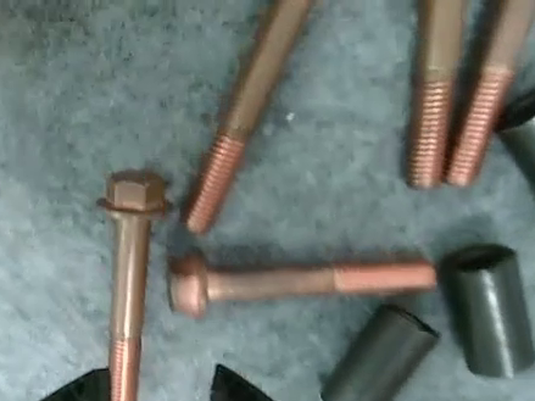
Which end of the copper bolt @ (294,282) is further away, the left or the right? right
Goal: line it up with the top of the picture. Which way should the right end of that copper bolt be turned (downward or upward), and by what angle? turn it 3° down
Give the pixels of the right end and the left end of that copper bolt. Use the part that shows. (435,275) and (169,288)
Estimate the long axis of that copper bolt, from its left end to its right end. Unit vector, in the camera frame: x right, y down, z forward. [0.95, -0.02, 0.30]
